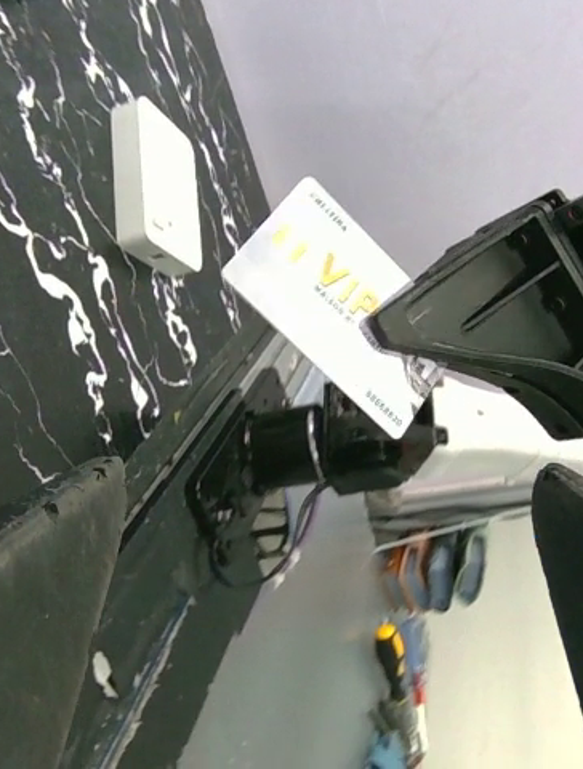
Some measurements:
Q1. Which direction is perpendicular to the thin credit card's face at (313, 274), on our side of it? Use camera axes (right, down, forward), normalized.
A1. x=0.34, y=-0.18, z=-0.92

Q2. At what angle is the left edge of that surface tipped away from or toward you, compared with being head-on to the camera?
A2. Toward by 23°.

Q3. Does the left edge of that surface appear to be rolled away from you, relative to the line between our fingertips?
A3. No.

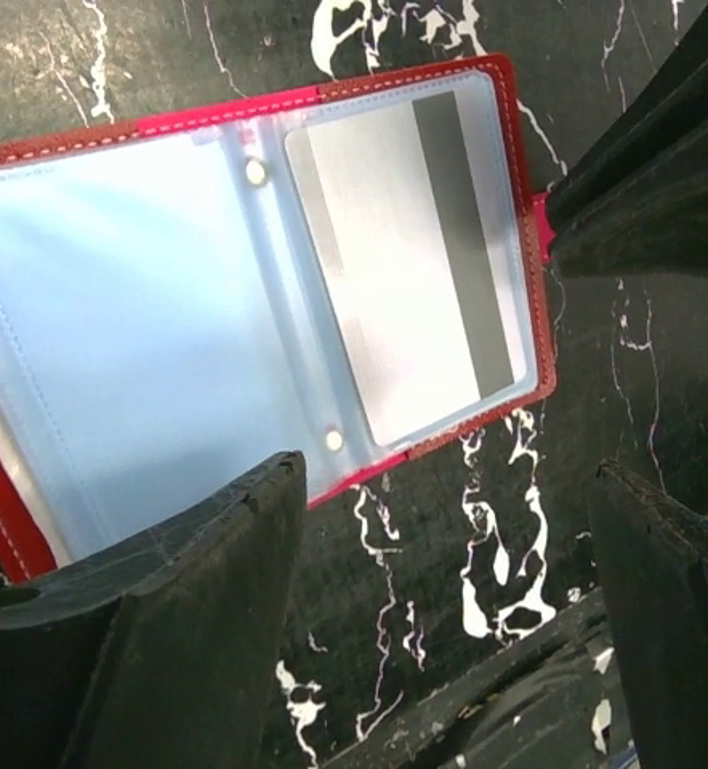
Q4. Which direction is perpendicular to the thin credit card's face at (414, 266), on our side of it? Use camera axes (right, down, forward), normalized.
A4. x=0.40, y=0.21, z=-0.89

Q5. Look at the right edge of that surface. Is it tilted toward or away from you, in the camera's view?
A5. Away.

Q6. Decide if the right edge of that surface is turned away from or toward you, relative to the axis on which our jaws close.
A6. Away.

